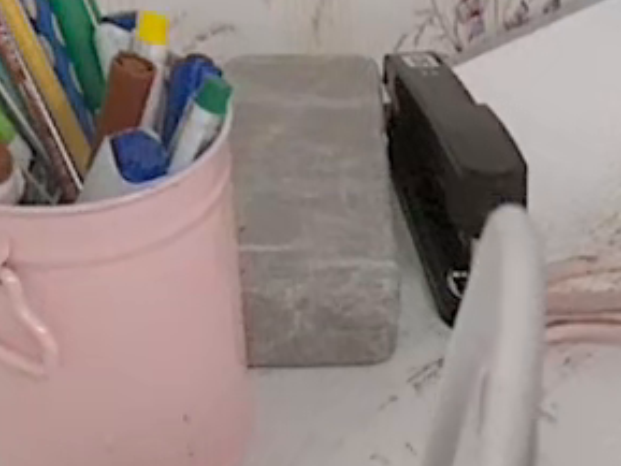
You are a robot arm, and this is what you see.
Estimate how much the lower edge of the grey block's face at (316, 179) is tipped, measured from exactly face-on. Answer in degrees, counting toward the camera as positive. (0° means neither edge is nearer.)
58
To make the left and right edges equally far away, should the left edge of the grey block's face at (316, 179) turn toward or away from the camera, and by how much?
turn it away from the camera by 1 deg
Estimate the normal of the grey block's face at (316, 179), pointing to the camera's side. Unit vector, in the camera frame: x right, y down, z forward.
(0.00, -0.83, -0.56)
